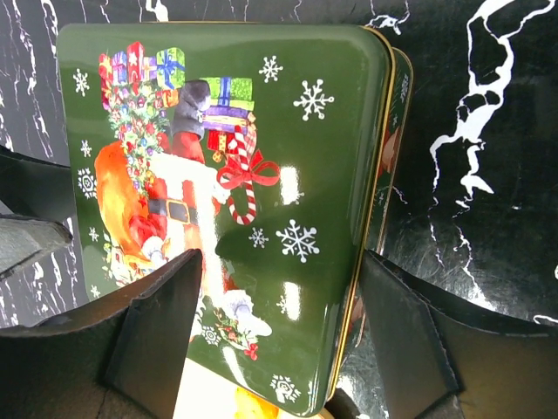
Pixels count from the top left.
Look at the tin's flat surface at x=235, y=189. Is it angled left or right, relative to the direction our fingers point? left
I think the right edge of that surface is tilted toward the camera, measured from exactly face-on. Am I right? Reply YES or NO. YES
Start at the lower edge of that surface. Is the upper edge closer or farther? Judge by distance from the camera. closer
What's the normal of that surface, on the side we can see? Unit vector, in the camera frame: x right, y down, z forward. x=-0.49, y=0.23, z=-0.84
